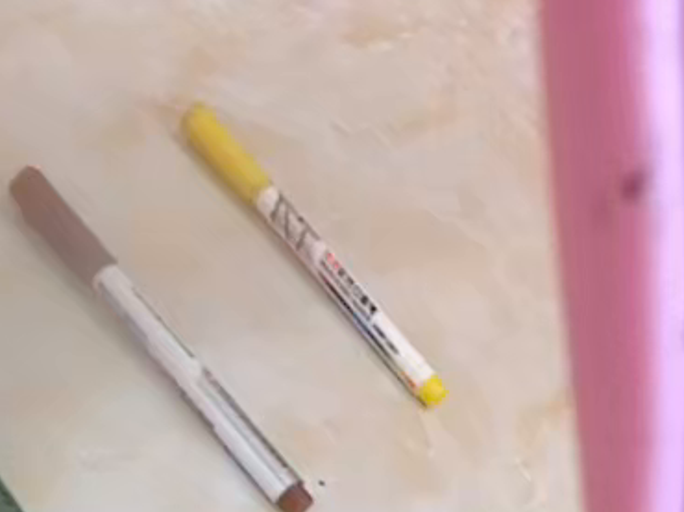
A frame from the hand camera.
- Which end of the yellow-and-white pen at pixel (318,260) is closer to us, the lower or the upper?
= Lower.
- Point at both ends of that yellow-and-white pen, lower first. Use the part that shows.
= (440,400) and (187,110)
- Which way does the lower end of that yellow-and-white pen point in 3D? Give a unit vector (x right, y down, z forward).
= [0.63, 0.71, -0.32]
